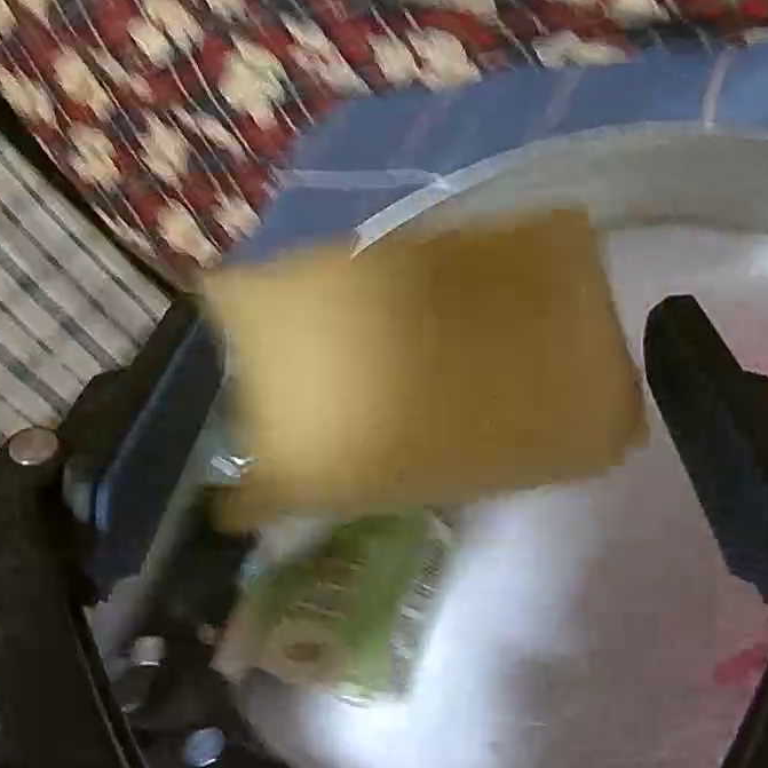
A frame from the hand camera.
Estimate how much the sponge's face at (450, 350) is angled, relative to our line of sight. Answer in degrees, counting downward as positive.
-22
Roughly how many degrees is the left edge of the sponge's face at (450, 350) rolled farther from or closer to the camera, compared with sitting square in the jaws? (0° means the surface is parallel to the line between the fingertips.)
4 deg farther
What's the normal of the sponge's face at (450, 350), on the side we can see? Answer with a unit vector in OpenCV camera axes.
[-0.13, -0.33, -0.94]
